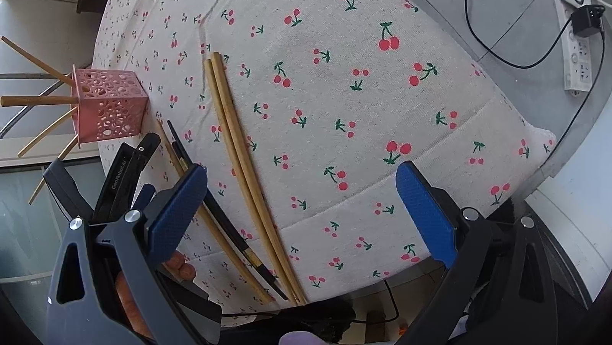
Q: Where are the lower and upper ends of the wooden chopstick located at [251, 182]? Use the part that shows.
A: [304, 304] and [215, 52]
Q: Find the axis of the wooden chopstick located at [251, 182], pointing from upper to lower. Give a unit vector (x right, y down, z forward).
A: [0.32, 0.94, 0.15]
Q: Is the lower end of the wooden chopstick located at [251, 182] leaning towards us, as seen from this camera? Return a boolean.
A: false
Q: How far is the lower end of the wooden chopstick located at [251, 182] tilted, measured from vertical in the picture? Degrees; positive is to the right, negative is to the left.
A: 19
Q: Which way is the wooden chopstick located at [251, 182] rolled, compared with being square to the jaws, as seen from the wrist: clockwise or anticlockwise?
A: anticlockwise
